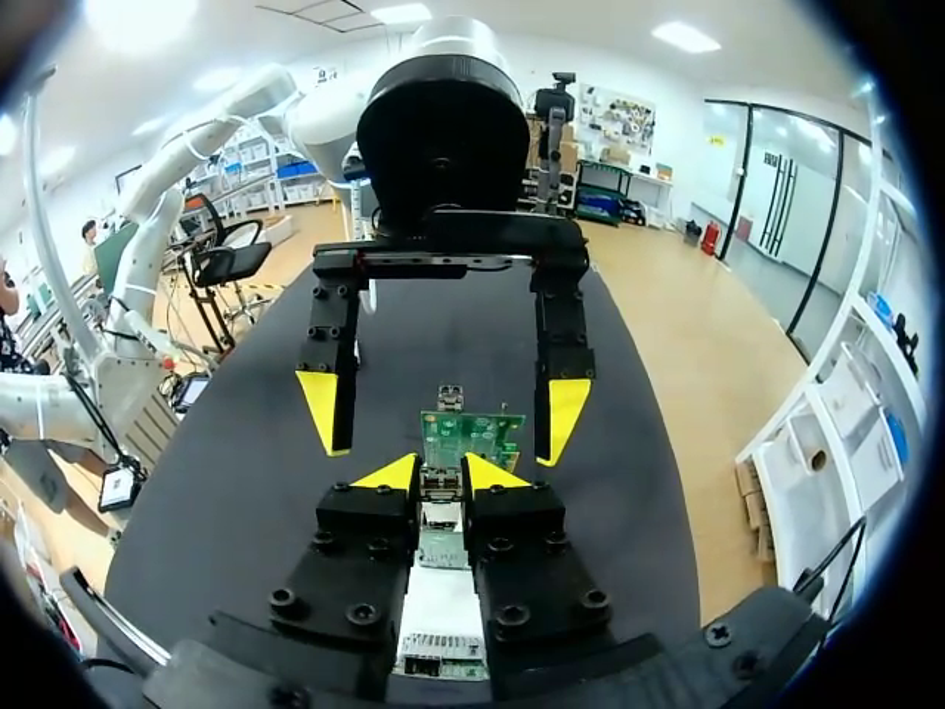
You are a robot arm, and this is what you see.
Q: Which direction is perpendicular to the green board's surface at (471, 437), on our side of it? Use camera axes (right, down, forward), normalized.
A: (0.00, 0.64, -0.76)
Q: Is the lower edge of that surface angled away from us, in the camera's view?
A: yes
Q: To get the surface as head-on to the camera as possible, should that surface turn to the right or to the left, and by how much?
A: turn it 1° to the right
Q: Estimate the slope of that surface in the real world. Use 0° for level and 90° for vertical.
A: 88°
